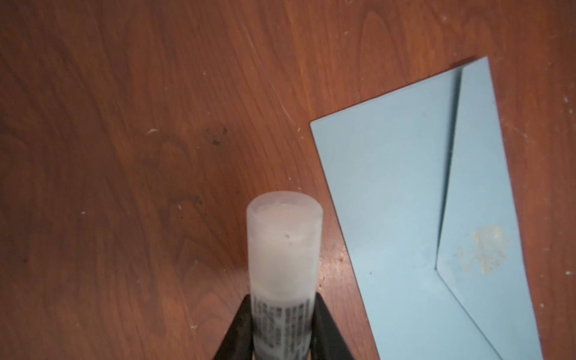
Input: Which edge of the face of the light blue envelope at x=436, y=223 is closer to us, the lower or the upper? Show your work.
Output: Normal (right, down, forward): [0.07, 0.07, -1.00]
Result: the upper edge
